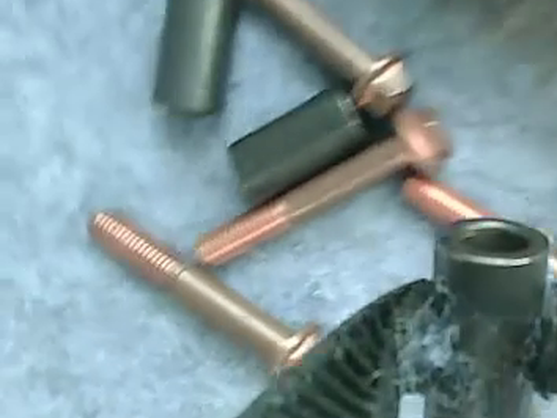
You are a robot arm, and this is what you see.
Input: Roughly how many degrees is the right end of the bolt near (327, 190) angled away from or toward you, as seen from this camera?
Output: Toward me by 23°
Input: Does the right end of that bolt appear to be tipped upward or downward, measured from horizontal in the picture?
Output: Upward
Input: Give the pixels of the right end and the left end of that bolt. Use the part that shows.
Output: (443, 128) and (199, 258)
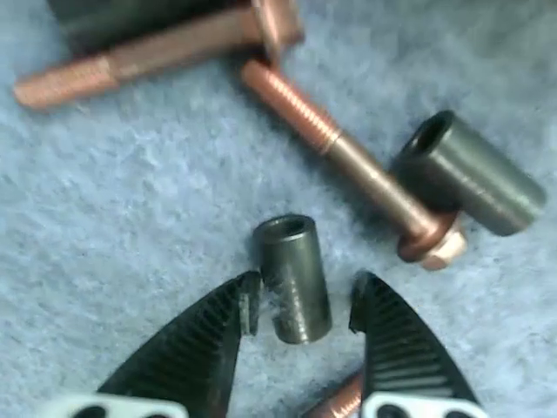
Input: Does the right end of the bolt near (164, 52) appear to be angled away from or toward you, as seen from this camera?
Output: Toward me
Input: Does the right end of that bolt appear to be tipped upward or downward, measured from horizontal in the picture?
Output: Upward
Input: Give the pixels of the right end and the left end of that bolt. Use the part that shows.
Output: (299, 11) and (16, 97)
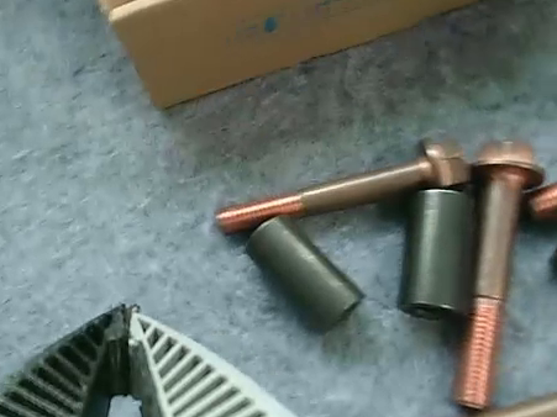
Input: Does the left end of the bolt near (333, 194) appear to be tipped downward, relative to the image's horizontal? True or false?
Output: True
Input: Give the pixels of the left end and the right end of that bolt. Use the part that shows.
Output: (217, 222) and (467, 162)
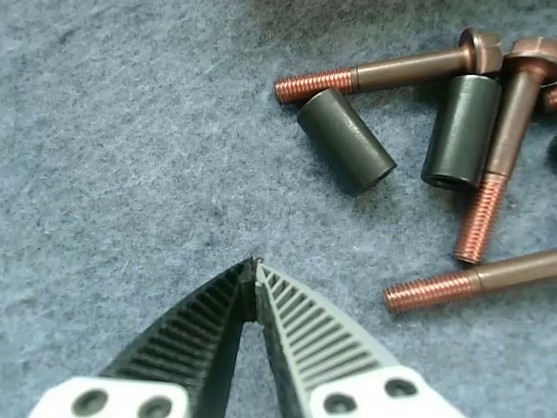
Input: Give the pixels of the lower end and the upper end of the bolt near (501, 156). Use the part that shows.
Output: (466, 261) and (539, 37)
